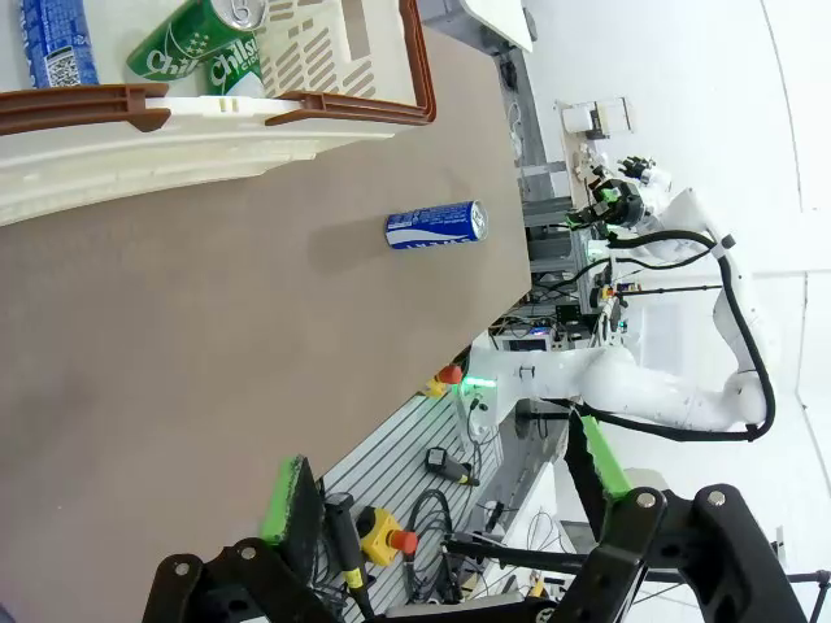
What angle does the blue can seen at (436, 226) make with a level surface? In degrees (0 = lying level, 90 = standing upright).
86°
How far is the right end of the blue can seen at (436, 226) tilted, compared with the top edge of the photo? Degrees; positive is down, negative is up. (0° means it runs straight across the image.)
-8
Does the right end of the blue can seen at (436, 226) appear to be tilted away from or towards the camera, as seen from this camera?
towards the camera
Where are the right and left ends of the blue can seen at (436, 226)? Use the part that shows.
(487, 219) and (385, 233)
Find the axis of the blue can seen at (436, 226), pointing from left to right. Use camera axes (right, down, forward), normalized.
x=0.88, y=-0.04, z=-0.47
